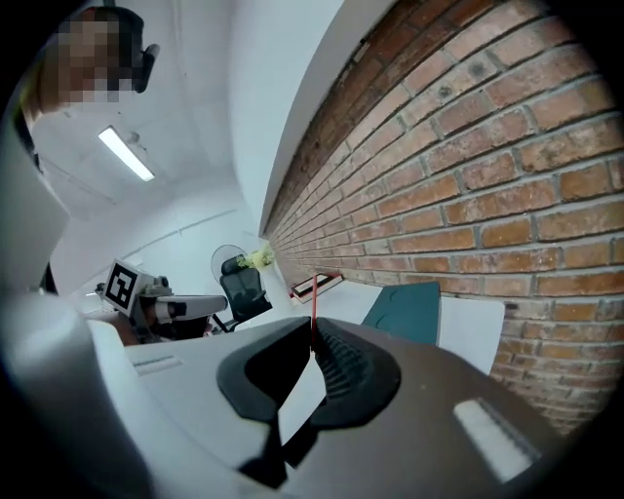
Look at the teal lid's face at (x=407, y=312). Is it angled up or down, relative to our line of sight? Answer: up
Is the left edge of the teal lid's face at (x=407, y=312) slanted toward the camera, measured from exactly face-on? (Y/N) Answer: N
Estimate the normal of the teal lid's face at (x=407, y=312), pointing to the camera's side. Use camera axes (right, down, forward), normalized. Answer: (-0.38, -0.92, -0.09)
